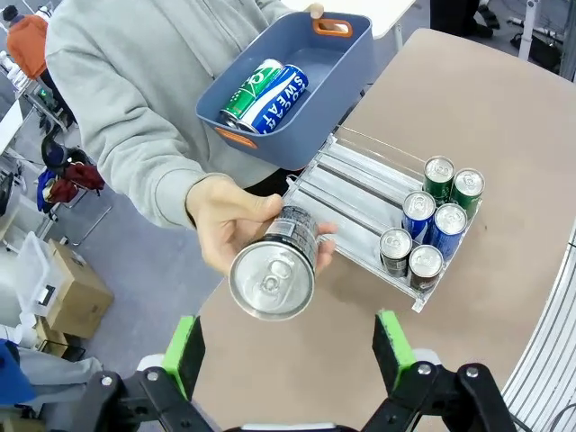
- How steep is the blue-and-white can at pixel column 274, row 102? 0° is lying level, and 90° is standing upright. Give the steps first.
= Ends: upper column 302, row 70; lower column 248, row 135
Axis, lower to upper (right, down, forward): x=0.56, y=-0.81, z=0.18
Up: x=-0.31, y=-0.42, z=-0.86
Result: 1 degree
